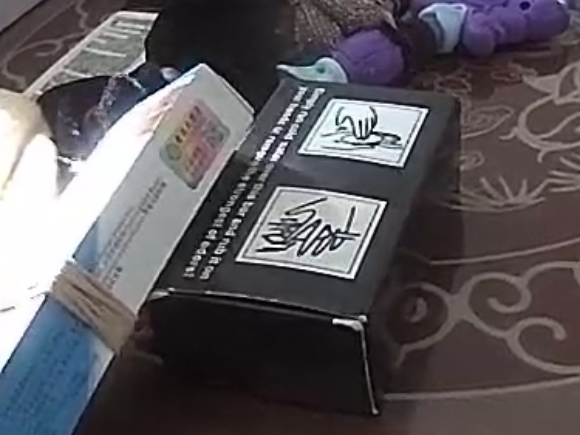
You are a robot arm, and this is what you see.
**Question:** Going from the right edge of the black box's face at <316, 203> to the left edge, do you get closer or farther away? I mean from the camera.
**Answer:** farther away

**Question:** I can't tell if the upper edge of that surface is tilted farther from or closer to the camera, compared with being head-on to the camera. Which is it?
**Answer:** farther

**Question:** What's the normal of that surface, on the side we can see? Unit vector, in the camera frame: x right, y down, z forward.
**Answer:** x=-0.11, y=-0.78, z=-0.61

